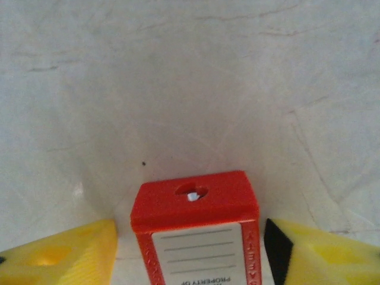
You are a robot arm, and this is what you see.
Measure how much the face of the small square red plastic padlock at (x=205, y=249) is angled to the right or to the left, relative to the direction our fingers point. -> 1 deg to the right.
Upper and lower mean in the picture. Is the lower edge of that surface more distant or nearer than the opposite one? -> More distant.
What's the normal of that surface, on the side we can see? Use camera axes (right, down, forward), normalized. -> x=0.02, y=0.35, z=-0.94
